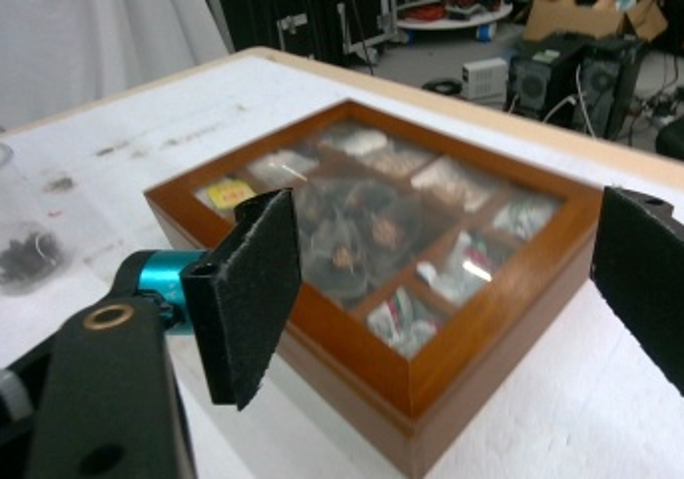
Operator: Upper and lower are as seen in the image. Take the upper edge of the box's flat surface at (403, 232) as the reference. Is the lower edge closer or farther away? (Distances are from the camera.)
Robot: Closer.
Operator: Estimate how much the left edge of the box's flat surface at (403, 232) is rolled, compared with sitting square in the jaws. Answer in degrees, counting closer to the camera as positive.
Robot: -3
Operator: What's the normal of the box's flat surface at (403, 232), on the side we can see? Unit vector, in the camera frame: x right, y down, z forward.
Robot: (-0.15, -0.74, -0.65)
